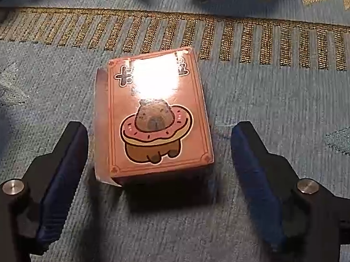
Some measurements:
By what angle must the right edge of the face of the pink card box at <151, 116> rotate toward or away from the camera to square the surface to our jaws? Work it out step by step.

Normal (right, down, forward): (-0.06, -0.36, -0.93)
Line between the fingertips: (1.00, -0.01, 0.06)
Result: Turn it 7 degrees away from the camera

